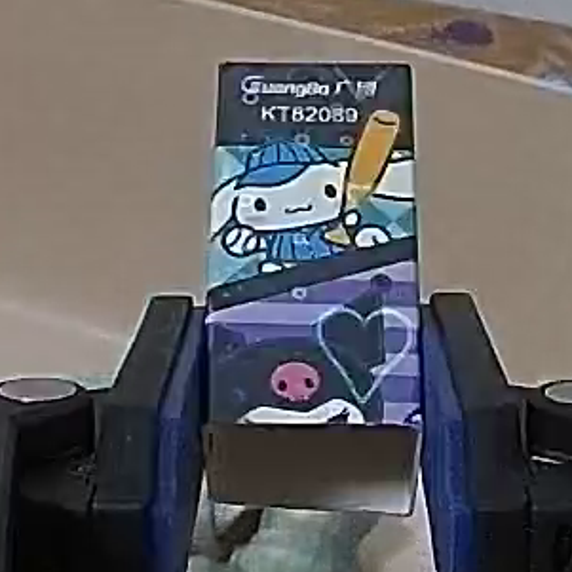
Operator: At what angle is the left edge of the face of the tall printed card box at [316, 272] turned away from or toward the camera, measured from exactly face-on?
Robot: Away by 2°
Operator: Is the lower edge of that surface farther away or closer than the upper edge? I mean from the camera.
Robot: Closer
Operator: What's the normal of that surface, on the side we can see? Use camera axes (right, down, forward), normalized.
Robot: [-0.05, -0.56, -0.82]
